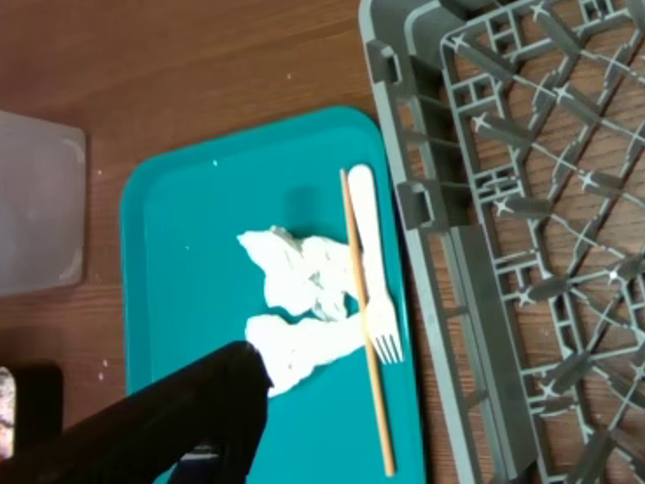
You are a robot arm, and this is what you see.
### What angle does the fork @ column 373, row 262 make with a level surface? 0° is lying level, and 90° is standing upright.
0°

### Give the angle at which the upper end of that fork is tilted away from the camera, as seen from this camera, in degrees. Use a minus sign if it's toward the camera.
4

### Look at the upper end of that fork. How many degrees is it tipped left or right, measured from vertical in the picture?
8° left

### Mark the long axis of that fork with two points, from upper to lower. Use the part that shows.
column 359, row 164 and column 387, row 364

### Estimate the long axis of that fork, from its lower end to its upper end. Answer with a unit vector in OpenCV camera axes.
[-0.14, -0.98, 0.12]

